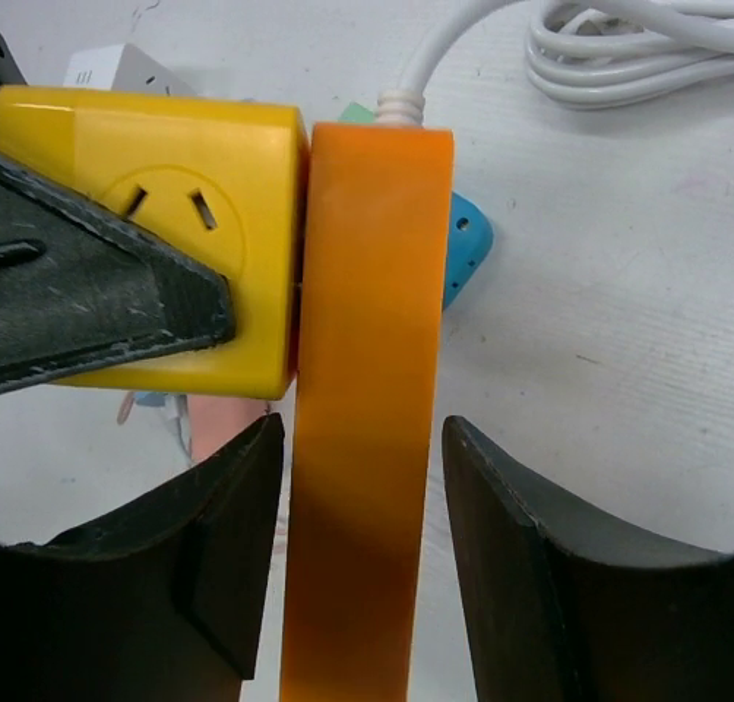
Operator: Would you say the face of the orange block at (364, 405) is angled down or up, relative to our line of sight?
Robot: down
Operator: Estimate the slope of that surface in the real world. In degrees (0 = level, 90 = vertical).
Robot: 35°
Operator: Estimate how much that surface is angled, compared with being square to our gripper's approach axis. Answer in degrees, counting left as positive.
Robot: -2
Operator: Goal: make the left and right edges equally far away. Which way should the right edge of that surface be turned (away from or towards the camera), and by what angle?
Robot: turn it towards the camera by 1°
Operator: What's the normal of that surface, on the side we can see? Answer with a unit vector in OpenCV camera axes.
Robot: [0.03, 0.14, -0.99]
